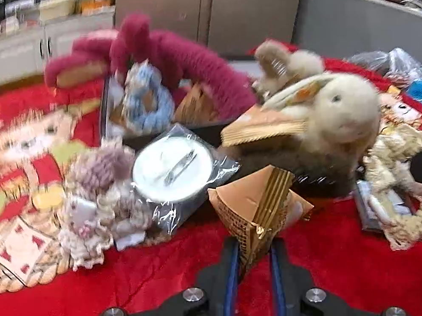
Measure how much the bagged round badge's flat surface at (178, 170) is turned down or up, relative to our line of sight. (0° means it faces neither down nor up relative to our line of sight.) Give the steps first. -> Normal (right, down, forward): (0.00, -0.63, -0.77)
Result: Up by 37 degrees.
